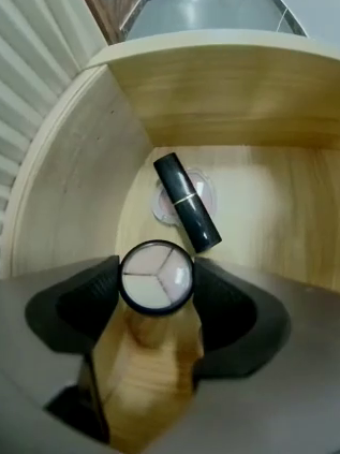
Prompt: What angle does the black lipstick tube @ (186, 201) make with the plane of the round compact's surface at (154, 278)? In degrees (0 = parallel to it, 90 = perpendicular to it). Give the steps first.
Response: Ends: lower (211, 248); upper (162, 156)
Axis, upper to lower (right, down, forward): x=0.44, y=0.90, z=0.03
Other normal: x=-0.01, y=-0.27, z=-0.96
Result: 16°

